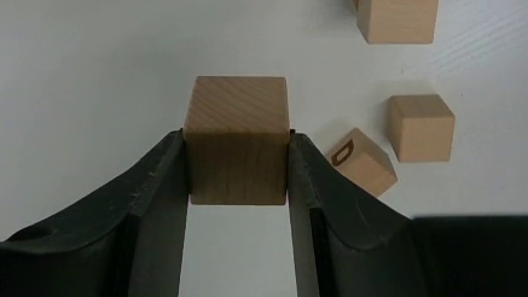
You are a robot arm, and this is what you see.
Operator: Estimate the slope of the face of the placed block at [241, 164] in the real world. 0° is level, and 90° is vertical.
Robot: 5 degrees
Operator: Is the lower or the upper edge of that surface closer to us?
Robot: the upper edge
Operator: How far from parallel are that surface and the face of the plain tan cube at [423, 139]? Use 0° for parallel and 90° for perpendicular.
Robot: 6 degrees
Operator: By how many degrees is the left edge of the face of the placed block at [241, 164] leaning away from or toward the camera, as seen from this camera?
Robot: away from the camera by 5 degrees
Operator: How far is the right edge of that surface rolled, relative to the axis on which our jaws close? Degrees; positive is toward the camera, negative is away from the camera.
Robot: 3
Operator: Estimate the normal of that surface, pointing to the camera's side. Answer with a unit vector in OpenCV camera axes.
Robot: [-0.03, 0.59, -0.80]
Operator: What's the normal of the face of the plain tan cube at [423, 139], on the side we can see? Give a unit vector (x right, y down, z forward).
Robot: [-0.04, 0.51, -0.86]
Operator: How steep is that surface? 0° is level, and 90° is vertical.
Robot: 1 degree
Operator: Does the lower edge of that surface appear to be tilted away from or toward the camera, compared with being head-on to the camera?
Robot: away from the camera
